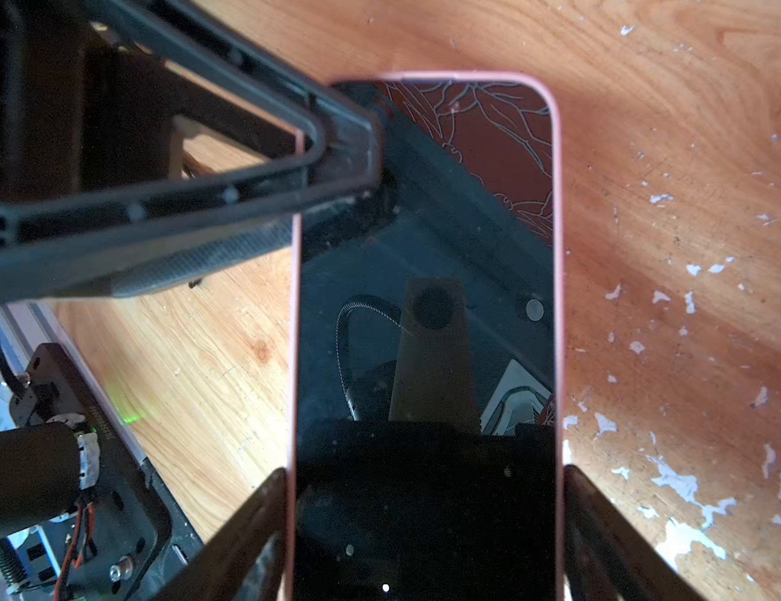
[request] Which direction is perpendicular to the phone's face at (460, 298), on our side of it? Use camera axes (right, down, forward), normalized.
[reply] (-0.16, -0.08, -0.98)
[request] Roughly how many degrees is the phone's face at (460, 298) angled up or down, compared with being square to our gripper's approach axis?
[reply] 32 deg up.
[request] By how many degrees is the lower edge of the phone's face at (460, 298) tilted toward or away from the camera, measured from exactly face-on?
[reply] 5 deg toward.
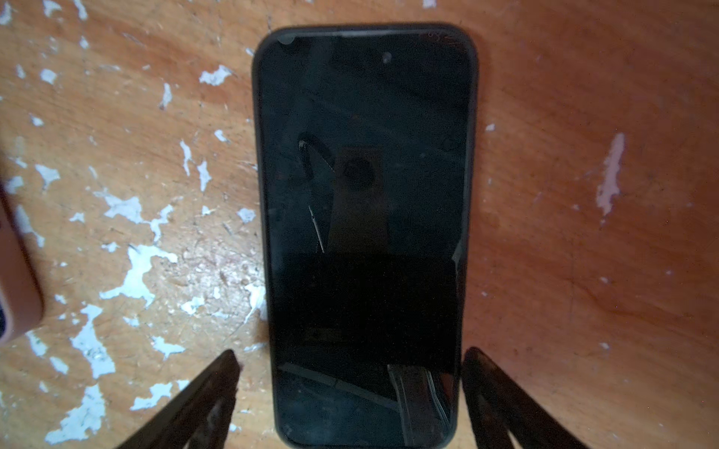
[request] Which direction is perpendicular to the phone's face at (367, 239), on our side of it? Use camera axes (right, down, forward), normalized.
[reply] (0.00, 0.16, -0.99)
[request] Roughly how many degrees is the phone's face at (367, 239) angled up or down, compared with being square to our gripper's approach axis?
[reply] 19 deg up.
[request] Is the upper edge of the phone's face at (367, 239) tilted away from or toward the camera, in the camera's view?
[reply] Toward.
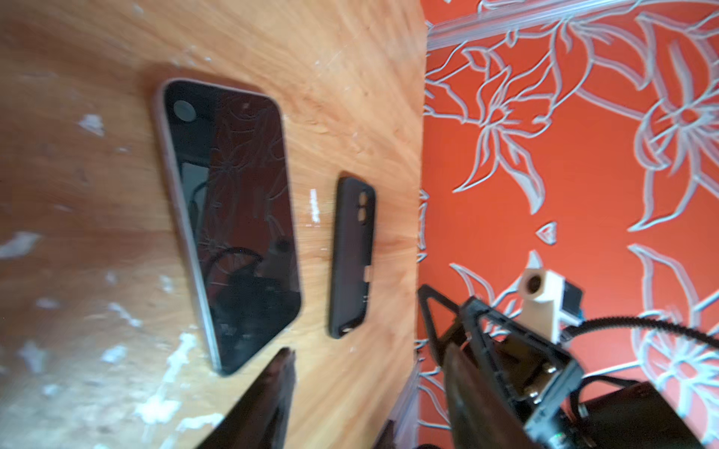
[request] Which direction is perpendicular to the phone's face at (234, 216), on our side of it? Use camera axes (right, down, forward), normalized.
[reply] (0.88, 0.07, -0.47)
